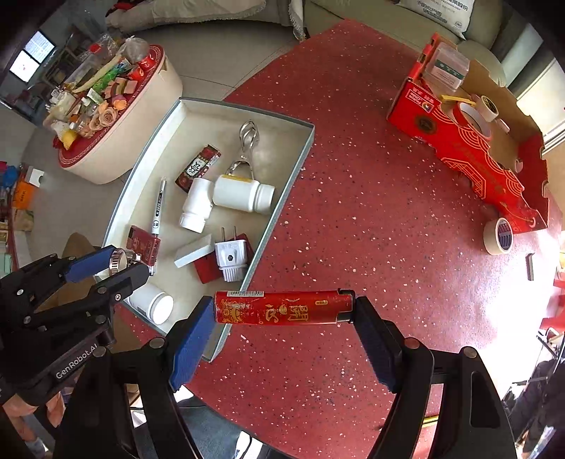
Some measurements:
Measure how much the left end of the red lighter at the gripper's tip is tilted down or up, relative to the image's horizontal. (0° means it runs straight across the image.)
1° up
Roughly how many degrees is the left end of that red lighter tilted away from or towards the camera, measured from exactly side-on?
0°
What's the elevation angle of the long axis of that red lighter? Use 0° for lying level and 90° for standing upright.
5°
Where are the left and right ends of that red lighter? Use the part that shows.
(214,305) and (355,307)
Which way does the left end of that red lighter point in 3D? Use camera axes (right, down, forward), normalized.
[-1.00, -0.02, 0.01]
